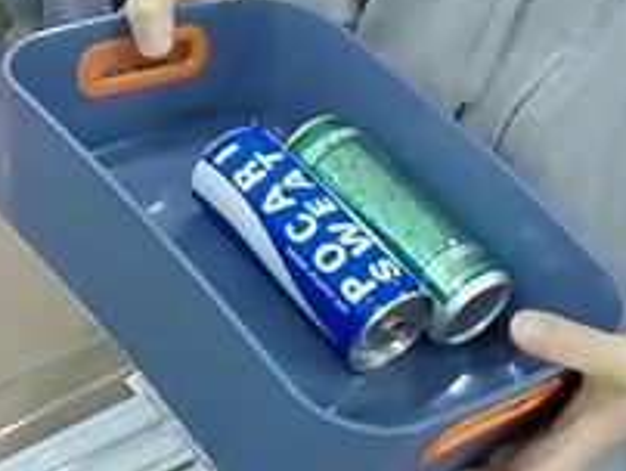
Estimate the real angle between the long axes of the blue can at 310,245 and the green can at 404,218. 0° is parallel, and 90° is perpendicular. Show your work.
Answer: Ends: lower 407,348; upper 209,146
Axis, upper to lower (right, down, forward): (0.62, 0.65, -0.45)
Other ends: left 304,123; right 499,318
Other axis, right to left: (-0.64, -0.67, 0.39)
Result: 3 degrees
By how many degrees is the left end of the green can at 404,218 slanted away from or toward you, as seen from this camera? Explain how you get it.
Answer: Ends: left 304,123; right 499,318
Axis, right to left (right, down, forward): (-0.64, -0.67, 0.39)
Result: away from me by 21 degrees
